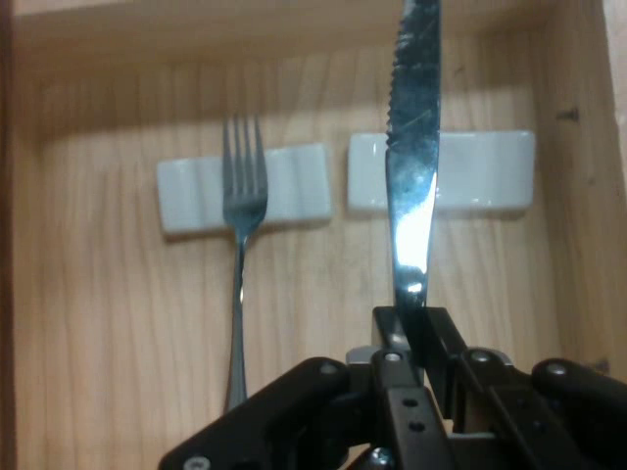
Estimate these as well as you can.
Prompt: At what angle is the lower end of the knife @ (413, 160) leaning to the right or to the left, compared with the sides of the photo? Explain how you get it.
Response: Ends: lower (408, 309); upper (418, 0)
Result: Left by 2°

